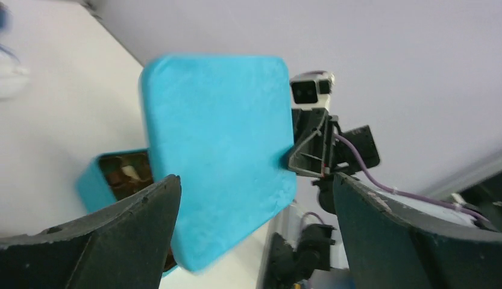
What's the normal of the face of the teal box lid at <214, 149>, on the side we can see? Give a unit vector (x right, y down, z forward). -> (0.75, 0.03, -0.66)
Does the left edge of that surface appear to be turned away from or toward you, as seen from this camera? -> Toward.
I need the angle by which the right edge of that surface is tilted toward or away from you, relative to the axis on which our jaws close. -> 50° away.
